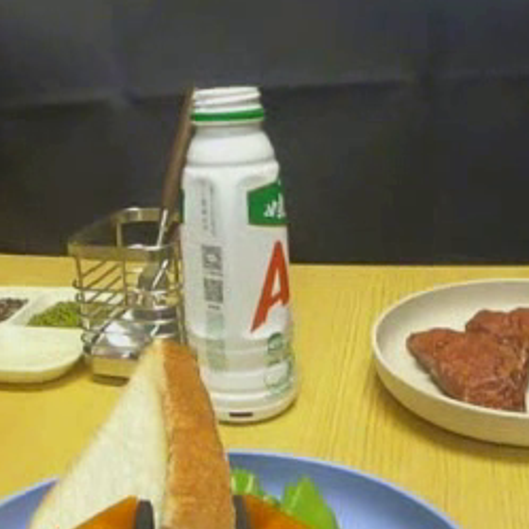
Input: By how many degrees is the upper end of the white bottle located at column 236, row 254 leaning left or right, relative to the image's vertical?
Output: Left by 3 deg.
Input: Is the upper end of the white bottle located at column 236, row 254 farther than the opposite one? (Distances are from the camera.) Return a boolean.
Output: False
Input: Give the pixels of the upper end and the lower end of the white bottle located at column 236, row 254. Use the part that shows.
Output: column 225, row 87 and column 244, row 421
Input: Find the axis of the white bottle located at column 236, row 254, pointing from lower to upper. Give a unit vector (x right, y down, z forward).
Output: [-0.04, -0.97, -0.23]
